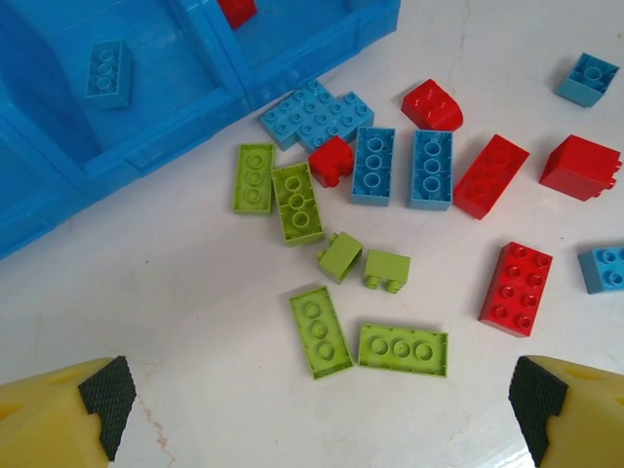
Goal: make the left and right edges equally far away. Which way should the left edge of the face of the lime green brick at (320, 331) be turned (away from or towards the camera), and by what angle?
Turn it 3° towards the camera.

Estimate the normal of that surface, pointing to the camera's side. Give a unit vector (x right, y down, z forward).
[-0.07, -0.33, -0.94]

